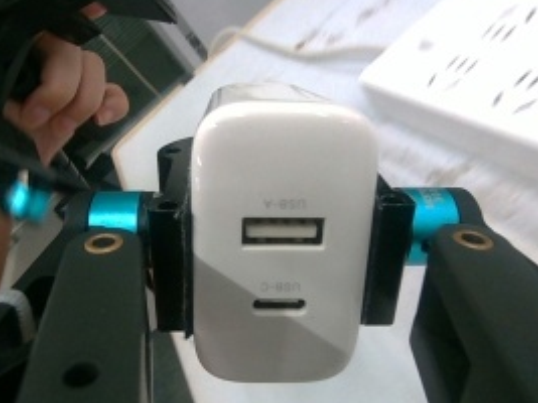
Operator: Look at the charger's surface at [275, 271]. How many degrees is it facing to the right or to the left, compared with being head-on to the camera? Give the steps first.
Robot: Normal (right, down, forward): (0.08, 0.31, -0.95)
Result: 6 degrees to the right
